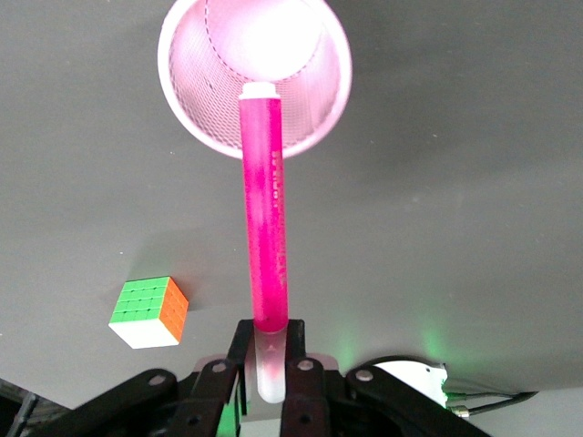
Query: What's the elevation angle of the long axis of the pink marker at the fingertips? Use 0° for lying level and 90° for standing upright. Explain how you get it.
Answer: Ends: lower (271, 332); upper (258, 82)
Axis, upper to lower (right, down, forward): [0.03, 0.96, 0.27]
Up: [0.01, 0.69, -0.72]
Result: 28°.
